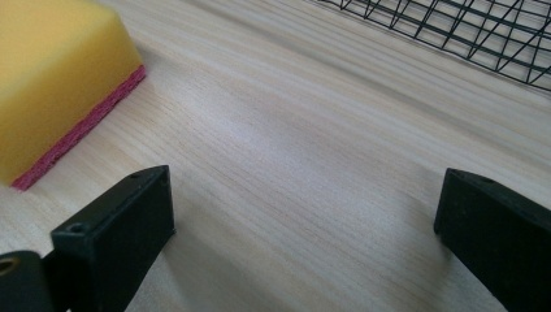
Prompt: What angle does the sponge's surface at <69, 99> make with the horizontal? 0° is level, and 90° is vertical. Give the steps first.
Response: Normal (right, down, forward): [0.85, 0.45, -0.26]
Up: [-0.01, -0.46, -0.89]
Result: 89 degrees

